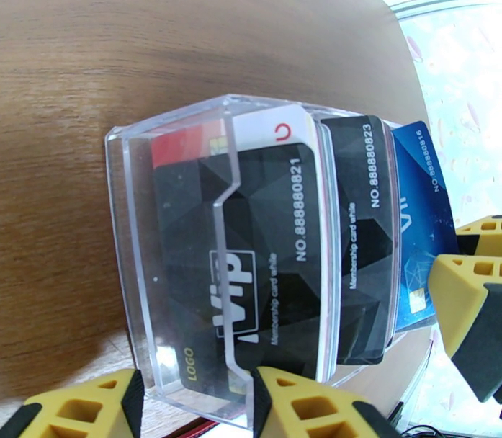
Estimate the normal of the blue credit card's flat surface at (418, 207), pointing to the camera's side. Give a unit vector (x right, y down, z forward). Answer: [-0.14, 0.08, -0.99]
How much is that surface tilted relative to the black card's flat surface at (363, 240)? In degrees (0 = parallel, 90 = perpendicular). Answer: 7°.
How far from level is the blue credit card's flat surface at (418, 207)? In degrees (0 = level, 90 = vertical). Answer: 51°.
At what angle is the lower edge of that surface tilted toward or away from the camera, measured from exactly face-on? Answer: 3° away.
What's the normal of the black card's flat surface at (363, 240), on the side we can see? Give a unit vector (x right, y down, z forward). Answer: [-0.03, 0.11, -0.99]
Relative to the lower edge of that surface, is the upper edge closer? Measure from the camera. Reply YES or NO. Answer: YES
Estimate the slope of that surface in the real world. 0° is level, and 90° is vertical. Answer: 45°.
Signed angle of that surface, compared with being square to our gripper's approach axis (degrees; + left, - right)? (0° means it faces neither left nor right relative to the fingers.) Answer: 12
